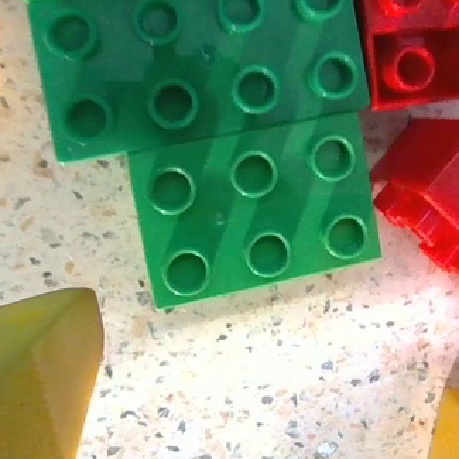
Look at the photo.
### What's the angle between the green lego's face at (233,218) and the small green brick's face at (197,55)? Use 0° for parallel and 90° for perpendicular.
2°

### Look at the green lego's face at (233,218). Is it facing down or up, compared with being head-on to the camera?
down

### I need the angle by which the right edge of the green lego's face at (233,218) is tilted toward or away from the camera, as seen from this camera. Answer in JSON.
{"direction": "away", "degrees": 5}

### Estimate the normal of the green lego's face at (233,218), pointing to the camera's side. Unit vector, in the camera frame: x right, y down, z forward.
(0.08, 0.19, -0.98)

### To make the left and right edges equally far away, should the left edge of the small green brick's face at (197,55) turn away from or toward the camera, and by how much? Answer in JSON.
{"turn": "away", "degrees": 1}

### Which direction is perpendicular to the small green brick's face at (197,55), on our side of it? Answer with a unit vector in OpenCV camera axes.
(0.08, 0.23, -0.97)

